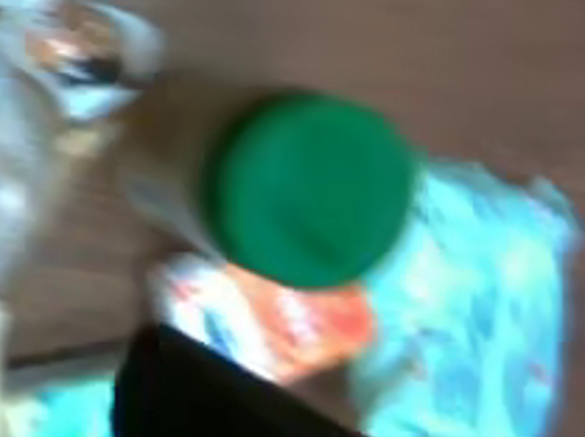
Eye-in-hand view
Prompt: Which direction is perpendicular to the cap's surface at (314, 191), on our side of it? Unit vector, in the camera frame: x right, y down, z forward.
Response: [0.58, 0.24, -0.78]

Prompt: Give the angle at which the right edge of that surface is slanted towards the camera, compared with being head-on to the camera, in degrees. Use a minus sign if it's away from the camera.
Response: -38

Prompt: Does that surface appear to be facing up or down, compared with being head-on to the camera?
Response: down

